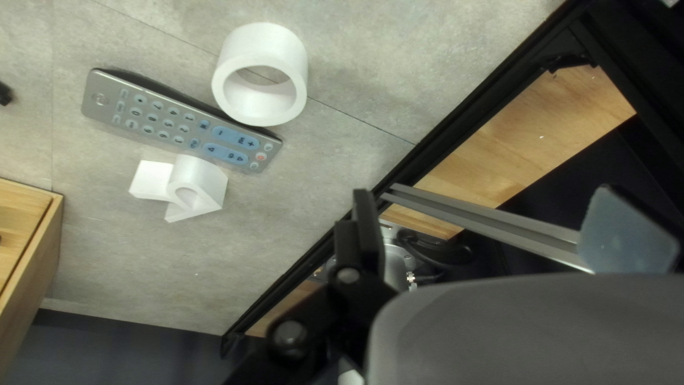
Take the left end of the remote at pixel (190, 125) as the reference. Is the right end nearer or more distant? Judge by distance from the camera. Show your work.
Ends: right (276, 159); left (85, 83)
Axis, left to right (right, down, forward): (0.80, 0.31, 0.52)
Result: more distant

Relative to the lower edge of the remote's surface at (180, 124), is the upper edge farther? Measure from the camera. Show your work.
Normal (right, down, forward): (0.11, 0.78, -0.62)
Result: no

